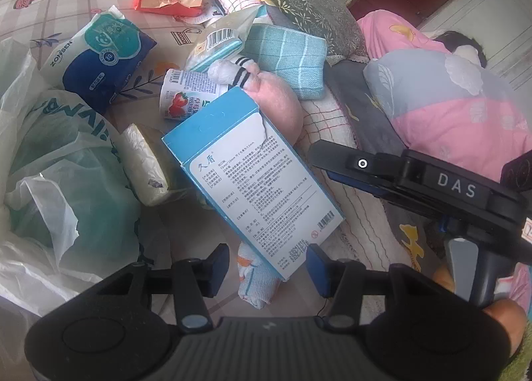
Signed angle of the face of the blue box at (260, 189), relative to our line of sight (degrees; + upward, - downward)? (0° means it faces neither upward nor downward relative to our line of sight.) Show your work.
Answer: Normal (right, down, forward): [0.34, -0.06, -0.94]
Result: 4
